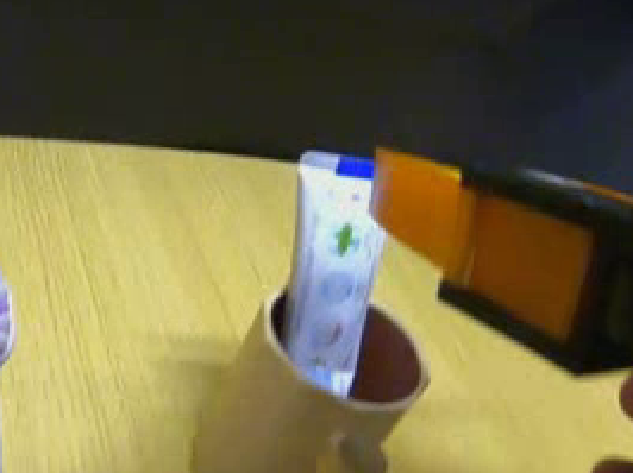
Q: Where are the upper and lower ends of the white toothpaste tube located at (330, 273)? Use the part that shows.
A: (339, 154) and (315, 393)
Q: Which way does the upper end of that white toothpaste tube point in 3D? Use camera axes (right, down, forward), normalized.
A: [0.08, -0.97, -0.23]
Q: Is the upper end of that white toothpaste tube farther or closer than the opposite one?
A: closer
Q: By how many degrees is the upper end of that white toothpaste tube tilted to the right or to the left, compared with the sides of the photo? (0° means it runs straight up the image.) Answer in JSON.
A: {"direction": "right", "degrees": 6}
